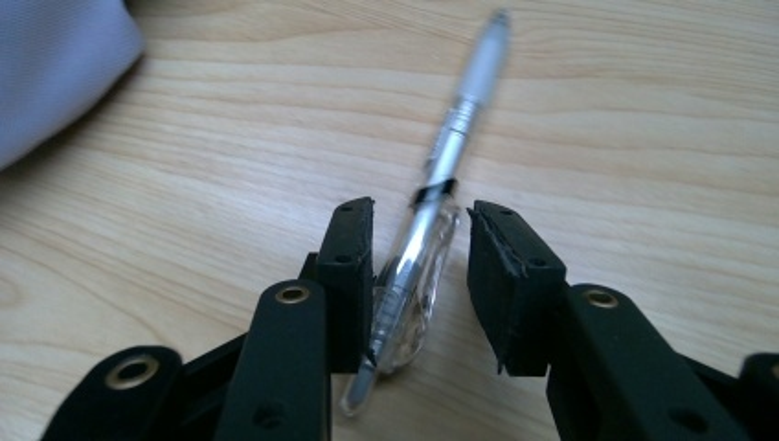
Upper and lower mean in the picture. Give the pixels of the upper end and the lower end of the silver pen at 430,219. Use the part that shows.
495,9 and 366,422
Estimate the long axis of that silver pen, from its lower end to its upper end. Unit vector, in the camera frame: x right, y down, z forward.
x=0.31, y=-0.84, z=0.45
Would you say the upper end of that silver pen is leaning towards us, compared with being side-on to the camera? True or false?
False.
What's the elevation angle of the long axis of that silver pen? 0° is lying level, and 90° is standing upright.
1 degree.
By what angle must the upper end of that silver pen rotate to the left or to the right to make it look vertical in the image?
Turn it left by 17 degrees.
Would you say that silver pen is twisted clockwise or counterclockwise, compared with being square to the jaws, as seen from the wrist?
CW.
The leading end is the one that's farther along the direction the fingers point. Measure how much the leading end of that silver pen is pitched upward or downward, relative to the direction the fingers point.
Up by 44 degrees.
